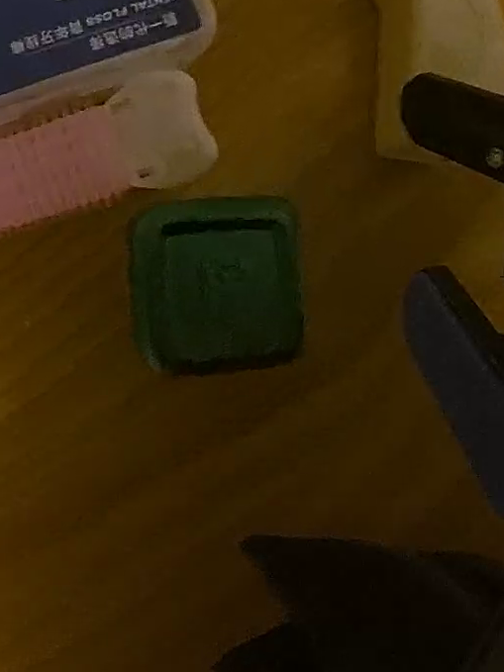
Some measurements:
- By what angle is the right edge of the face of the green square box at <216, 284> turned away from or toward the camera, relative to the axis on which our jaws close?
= Away by 8 degrees
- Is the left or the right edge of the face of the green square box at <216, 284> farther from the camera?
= Right
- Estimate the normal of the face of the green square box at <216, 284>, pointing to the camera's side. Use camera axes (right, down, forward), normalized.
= (0.28, 0.15, -0.95)
